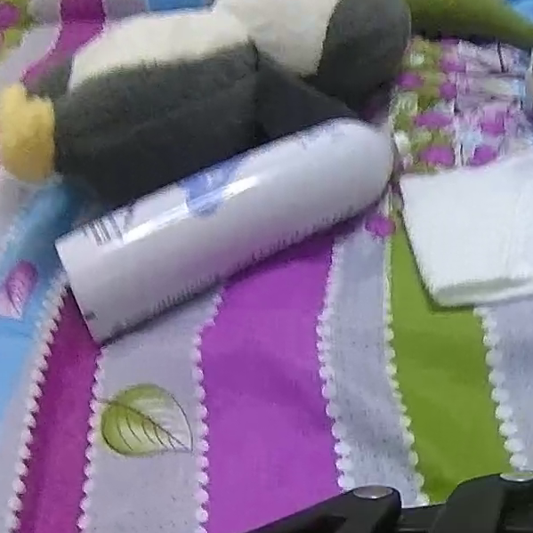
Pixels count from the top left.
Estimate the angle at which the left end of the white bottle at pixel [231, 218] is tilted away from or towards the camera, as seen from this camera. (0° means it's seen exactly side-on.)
17 degrees towards
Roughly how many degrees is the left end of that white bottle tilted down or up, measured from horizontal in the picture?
27 degrees down
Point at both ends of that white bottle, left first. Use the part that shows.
[77, 305] and [393, 141]
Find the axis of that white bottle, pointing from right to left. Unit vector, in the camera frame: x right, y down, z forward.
(-0.85, 0.45, -0.28)
